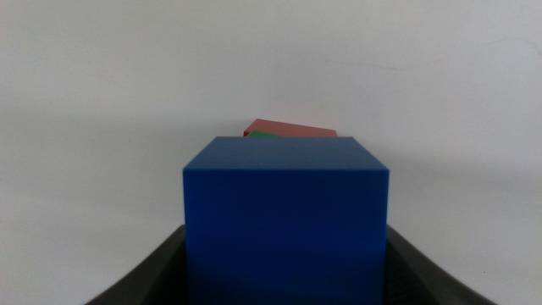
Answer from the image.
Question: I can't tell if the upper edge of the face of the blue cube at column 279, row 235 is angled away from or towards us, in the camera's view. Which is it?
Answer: Towards

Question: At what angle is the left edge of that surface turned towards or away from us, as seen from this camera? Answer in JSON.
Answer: {"direction": "towards", "degrees": 2}

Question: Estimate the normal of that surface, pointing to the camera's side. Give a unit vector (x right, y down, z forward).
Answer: x=0.01, y=0.18, z=-0.98

